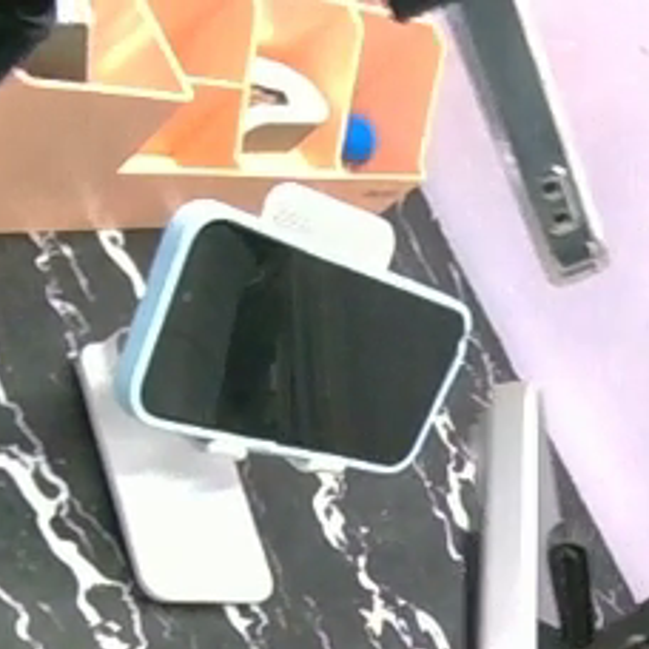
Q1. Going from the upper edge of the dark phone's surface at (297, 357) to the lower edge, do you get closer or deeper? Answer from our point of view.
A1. deeper

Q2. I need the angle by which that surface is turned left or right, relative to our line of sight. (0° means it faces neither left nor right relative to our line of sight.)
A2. 42° right

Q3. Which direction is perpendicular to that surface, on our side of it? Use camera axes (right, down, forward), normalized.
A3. x=0.63, y=0.35, z=-0.69

